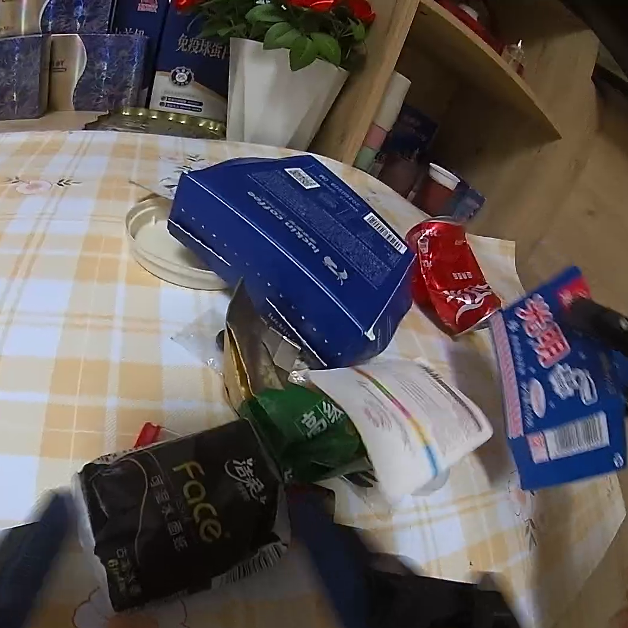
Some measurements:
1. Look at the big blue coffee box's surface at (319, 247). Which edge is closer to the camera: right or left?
left
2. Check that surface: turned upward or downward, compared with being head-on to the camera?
up
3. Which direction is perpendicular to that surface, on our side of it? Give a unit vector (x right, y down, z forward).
x=0.59, y=-0.59, z=-0.55
